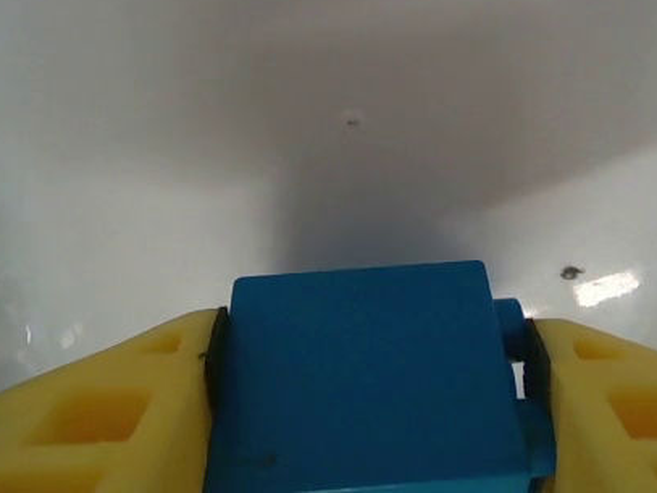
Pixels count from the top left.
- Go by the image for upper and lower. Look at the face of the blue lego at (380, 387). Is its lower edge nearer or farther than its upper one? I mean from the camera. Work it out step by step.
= Normal (right, down, forward): (-0.11, -0.54, -0.83)
Result: nearer
